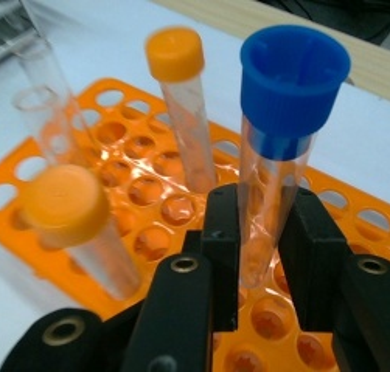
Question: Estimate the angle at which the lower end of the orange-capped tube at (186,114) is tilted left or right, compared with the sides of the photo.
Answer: 13° right.

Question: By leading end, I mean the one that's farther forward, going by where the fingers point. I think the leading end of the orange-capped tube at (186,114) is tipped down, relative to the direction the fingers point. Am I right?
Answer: Yep.

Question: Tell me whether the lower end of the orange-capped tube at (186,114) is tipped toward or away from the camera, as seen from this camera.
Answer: Away.

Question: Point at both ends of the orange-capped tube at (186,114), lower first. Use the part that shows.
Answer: (205,193) and (166,28)

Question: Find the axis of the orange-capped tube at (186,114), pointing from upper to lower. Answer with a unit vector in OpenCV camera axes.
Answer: [0.15, 0.55, 0.82]

